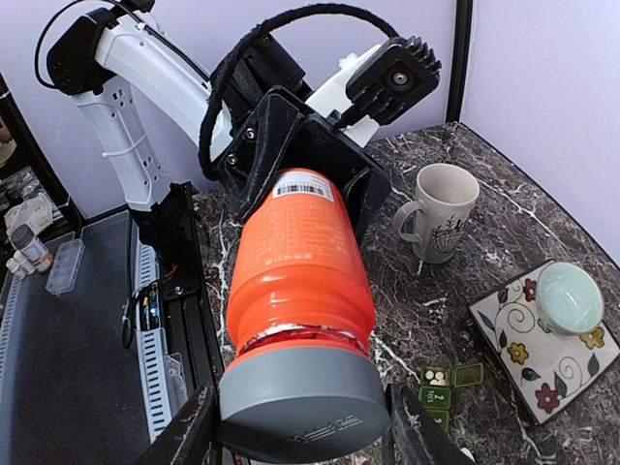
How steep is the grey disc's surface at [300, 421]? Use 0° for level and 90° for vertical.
70°
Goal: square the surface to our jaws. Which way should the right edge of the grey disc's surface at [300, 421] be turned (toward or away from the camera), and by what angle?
Turn it toward the camera by 5°
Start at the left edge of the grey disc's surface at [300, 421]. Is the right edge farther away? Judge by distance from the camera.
Yes
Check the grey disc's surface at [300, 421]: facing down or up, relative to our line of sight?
Down
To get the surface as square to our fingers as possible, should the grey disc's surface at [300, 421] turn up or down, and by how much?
Turn it up by 1°
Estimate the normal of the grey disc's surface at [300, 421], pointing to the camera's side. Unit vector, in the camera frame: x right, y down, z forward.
(0.12, 0.44, -0.89)
